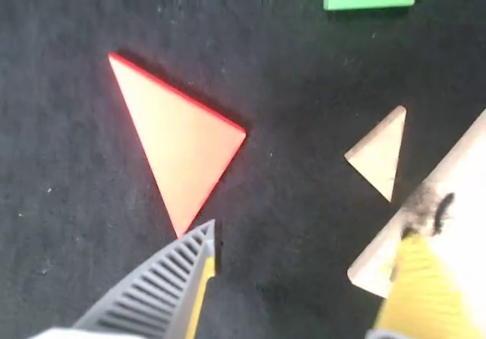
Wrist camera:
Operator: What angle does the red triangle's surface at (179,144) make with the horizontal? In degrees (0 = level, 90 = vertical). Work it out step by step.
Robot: Normal (right, down, forward): (0.01, 0.44, -0.90)
Up: (0.04, 0.44, -0.90)
Result: 2°
